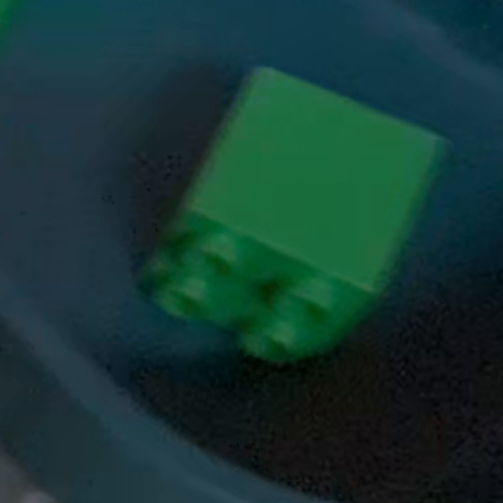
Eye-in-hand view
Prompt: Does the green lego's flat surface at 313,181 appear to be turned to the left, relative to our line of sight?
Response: No

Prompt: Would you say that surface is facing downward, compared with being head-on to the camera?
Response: No

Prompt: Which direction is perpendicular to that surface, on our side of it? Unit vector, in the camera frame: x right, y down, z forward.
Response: x=0.33, y=-0.49, z=-0.80

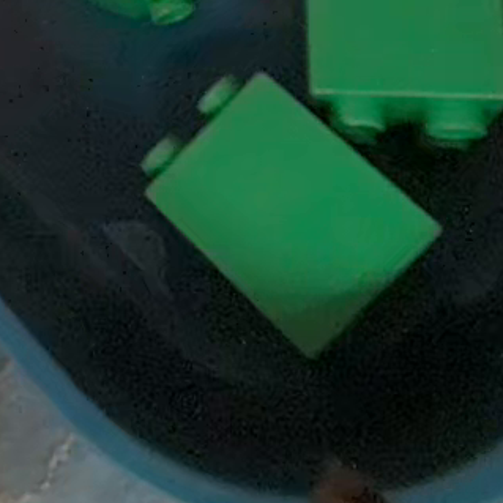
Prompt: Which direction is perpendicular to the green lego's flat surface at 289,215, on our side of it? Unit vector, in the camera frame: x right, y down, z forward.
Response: x=-0.02, y=-0.09, z=-1.00

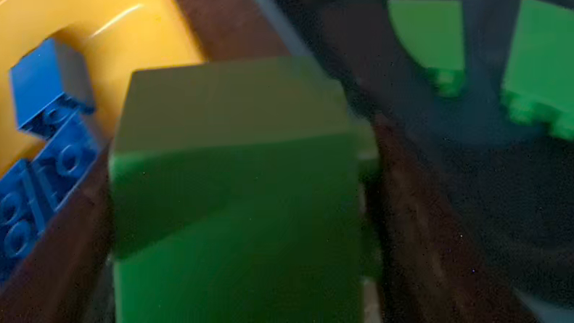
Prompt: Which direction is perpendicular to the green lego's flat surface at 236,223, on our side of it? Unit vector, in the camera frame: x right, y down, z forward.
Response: x=0.10, y=0.49, z=-0.87

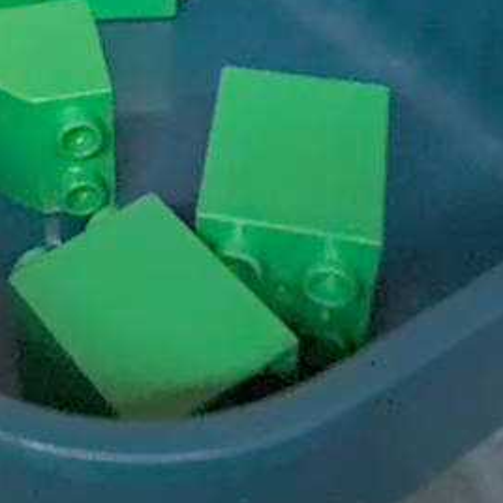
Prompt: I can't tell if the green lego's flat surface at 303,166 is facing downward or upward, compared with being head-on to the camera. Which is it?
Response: Up

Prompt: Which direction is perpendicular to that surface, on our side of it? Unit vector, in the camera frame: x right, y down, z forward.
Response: x=0.08, y=-0.66, z=-0.75

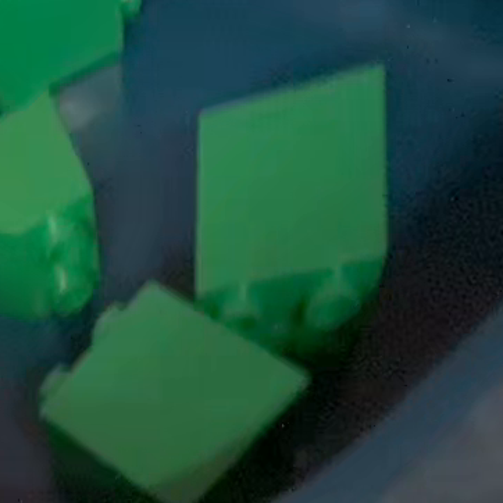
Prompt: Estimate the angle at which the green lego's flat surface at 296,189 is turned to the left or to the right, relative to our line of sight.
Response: Right by 2 degrees

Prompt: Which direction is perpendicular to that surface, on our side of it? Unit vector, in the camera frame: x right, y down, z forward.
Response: x=0.00, y=-0.59, z=-0.80

